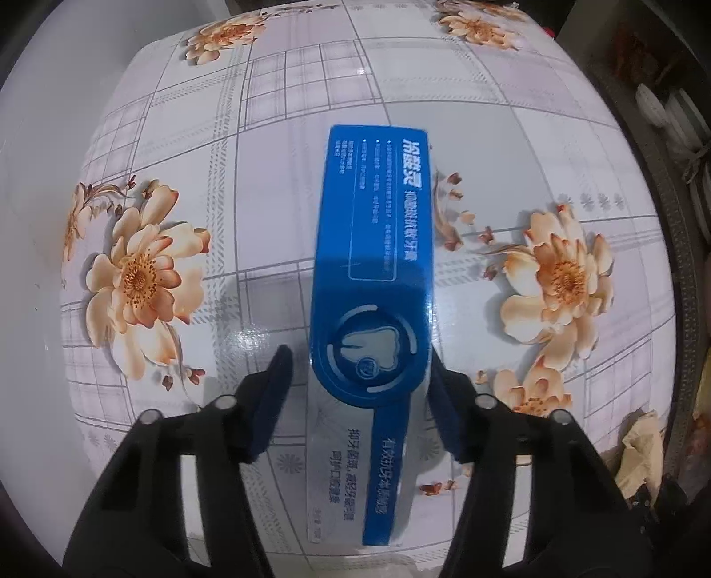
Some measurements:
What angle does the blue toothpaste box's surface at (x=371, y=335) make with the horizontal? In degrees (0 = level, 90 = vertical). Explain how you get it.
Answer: Normal (right, down, forward): [-0.03, -0.13, -0.99]
Up: [-0.02, -0.12, -0.99]
Result: 0°
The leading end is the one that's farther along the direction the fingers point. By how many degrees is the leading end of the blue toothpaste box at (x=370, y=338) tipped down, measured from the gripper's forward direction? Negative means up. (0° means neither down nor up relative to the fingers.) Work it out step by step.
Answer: Ends: upper (x=377, y=125); lower (x=356, y=546)
Axis, lower to upper (right, down, forward): [0.05, -0.99, 0.13]
Fingers: [0.00, -0.28, 0.96]
Result: -66
